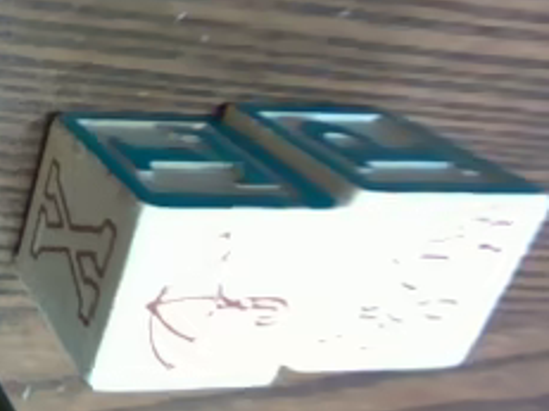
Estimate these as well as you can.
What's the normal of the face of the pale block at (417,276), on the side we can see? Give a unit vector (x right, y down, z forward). x=0.54, y=0.49, z=-0.68
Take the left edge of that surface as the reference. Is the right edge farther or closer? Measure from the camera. farther
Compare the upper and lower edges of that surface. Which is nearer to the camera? upper
